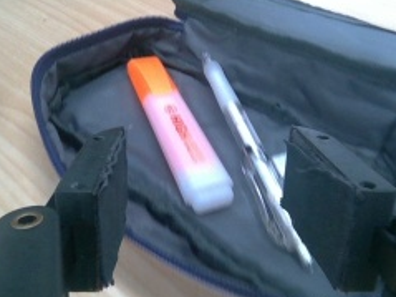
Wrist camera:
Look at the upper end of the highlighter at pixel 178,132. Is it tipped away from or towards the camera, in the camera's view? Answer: away
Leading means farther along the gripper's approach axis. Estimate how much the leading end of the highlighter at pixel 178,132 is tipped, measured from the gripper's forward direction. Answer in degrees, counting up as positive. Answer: 28
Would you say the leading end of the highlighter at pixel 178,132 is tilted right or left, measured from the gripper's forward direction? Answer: left
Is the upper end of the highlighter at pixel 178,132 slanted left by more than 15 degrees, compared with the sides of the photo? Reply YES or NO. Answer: YES
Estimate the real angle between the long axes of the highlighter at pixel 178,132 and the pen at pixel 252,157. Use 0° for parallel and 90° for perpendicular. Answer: 10 degrees
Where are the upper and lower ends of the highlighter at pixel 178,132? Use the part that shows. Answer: 140,55 and 216,210
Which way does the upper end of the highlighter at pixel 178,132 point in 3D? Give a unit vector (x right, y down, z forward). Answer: (-0.37, -0.71, 0.60)
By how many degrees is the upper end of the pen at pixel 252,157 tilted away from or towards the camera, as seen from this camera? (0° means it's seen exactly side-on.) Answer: away by 30 degrees
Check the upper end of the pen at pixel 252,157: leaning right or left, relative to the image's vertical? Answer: left
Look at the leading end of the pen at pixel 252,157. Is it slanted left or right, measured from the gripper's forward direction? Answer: left
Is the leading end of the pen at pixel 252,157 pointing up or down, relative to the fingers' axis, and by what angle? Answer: up by 37 degrees
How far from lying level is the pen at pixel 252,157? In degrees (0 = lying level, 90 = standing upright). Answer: 8 degrees
